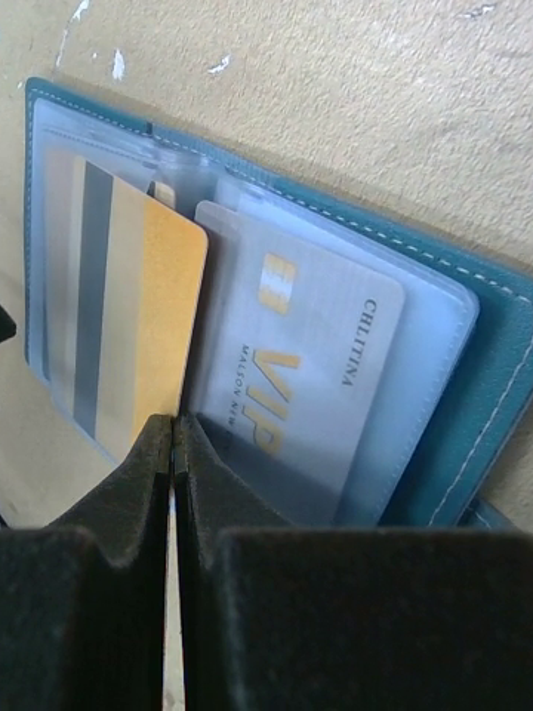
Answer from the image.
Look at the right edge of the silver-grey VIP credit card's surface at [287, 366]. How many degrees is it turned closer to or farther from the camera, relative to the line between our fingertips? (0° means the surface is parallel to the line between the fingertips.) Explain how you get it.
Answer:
Normal (right, down, forward): x=-0.64, y=0.24, z=-0.73
Line between the fingertips: x=0.99, y=0.00, z=0.15
Result: 48° closer to the camera
